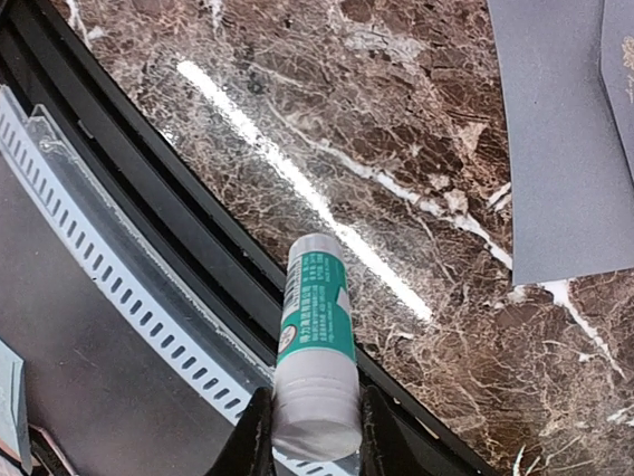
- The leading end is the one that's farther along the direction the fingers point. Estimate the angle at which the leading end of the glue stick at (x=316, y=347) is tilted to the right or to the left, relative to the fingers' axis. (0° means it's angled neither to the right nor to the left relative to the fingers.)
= Right by 1 deg.
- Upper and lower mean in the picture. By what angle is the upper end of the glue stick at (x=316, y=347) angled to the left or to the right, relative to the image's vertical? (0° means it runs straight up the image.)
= Right by 1 deg.
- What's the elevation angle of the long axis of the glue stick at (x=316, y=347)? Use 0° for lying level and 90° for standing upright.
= 73 deg.
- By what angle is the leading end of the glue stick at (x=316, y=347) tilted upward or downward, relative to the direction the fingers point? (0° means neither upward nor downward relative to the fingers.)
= Up by 1 deg.
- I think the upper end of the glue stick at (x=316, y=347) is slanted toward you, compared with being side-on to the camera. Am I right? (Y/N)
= N
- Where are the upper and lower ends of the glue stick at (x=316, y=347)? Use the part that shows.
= (x=318, y=234) and (x=315, y=461)
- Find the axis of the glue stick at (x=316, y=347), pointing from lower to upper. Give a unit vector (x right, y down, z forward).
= [0.01, -0.52, 0.85]
